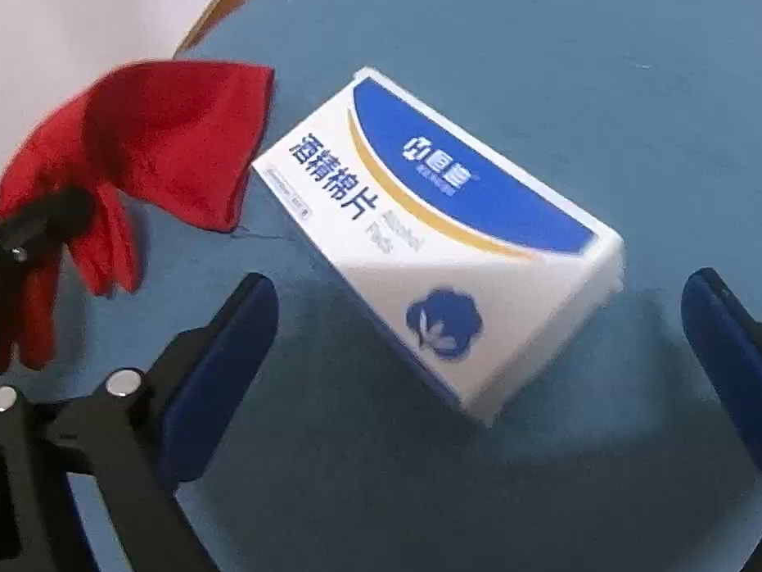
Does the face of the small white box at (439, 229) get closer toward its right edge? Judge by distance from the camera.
Yes.

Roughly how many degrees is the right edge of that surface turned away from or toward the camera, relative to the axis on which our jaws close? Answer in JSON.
{"direction": "toward", "degrees": 11}

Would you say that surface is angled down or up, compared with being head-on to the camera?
Up.

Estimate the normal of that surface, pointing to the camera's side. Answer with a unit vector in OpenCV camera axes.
(-0.35, -0.37, -0.86)

